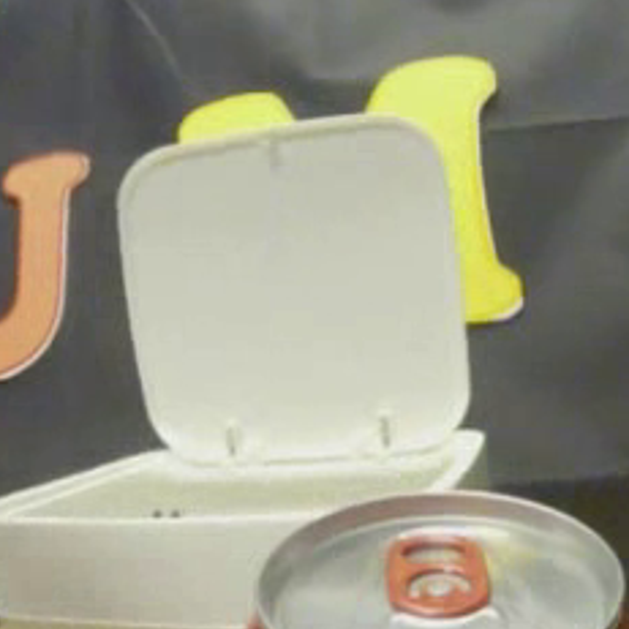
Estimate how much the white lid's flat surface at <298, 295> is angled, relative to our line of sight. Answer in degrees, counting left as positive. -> 18
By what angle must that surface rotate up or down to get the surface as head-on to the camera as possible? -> Turn it up by 3 deg
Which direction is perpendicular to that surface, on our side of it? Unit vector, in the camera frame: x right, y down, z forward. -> x=-0.30, y=0.08, z=-0.95
